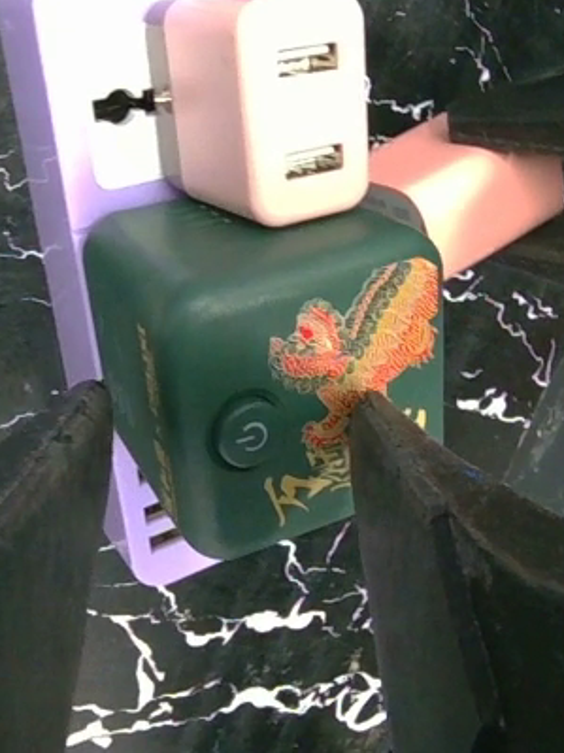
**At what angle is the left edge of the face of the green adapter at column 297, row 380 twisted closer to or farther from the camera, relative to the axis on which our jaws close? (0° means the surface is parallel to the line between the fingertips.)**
22 deg closer

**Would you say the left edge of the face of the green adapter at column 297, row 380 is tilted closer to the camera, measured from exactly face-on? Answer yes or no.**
yes

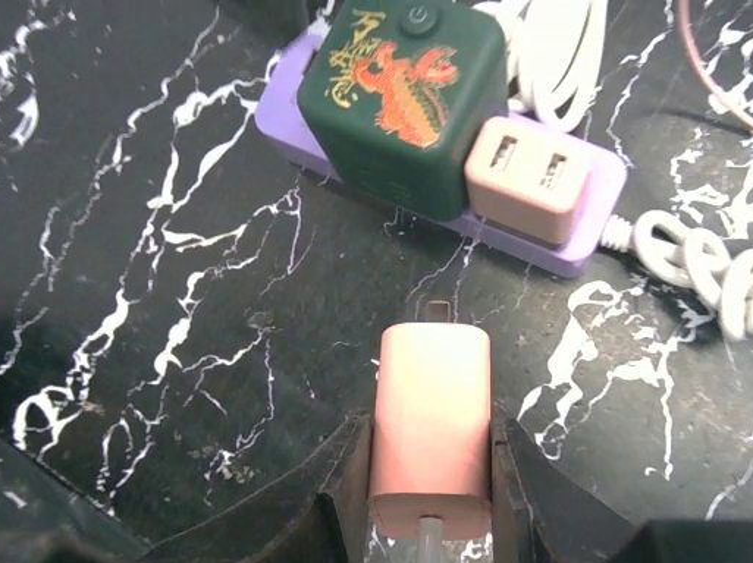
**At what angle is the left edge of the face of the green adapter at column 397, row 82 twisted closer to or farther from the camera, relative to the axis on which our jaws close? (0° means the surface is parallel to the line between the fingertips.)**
6 deg farther

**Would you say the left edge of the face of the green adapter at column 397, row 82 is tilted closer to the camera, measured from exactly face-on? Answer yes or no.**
no

